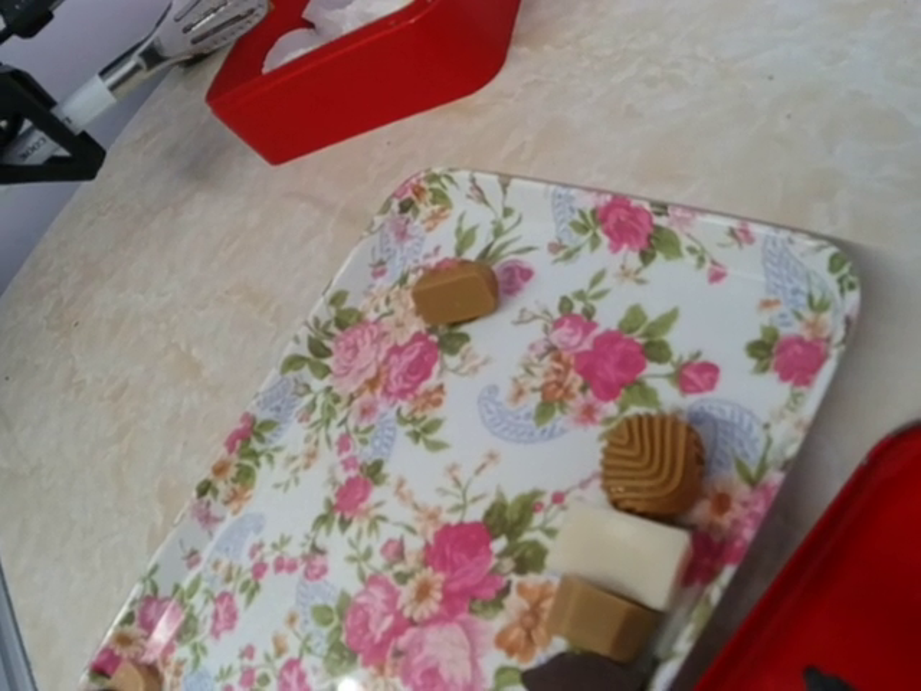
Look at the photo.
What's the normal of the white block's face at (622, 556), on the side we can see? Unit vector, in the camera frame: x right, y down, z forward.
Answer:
(-0.53, -0.49, -0.70)
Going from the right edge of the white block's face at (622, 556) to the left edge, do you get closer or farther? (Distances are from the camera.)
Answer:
farther
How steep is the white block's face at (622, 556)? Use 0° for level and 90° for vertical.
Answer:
1 degree
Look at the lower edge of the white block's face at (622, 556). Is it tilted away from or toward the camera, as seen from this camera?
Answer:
toward the camera
